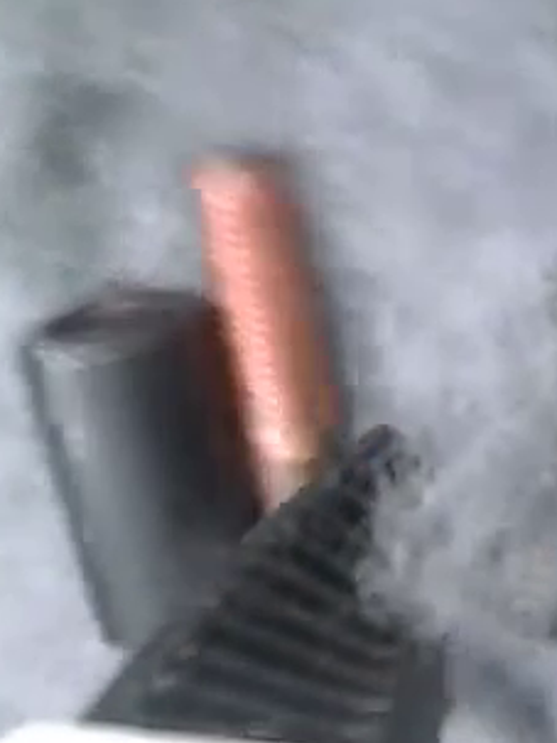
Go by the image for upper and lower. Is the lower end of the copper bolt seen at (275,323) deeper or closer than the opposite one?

Deeper.

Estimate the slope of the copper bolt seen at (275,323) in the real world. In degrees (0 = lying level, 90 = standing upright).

4°.

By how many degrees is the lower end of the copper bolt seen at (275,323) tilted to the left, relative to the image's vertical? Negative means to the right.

-11

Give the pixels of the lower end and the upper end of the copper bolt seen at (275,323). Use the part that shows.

(310,495) and (240,152)

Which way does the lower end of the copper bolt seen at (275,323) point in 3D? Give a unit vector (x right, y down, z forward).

[0.20, 0.93, 0.30]

